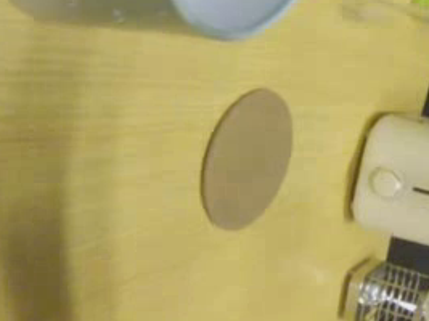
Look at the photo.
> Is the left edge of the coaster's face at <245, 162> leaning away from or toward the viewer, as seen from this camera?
Toward the viewer
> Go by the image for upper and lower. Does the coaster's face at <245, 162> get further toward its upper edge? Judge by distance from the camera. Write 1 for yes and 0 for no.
0
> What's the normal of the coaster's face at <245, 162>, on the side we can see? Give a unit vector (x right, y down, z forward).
x=0.75, y=0.28, z=-0.61
